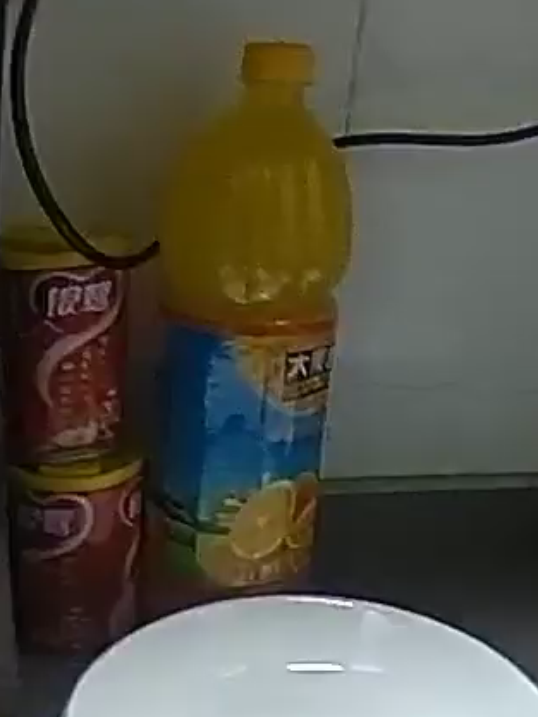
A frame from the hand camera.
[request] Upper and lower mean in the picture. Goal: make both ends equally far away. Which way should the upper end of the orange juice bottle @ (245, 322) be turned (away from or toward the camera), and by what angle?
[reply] Turn it away from the camera by 11 degrees.
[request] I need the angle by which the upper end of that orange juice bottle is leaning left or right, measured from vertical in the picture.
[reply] Right by 4 degrees.
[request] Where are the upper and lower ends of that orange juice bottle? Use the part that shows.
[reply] (267, 42) and (232, 606)
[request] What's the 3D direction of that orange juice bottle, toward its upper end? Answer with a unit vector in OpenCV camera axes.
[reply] [0.04, -0.98, -0.21]
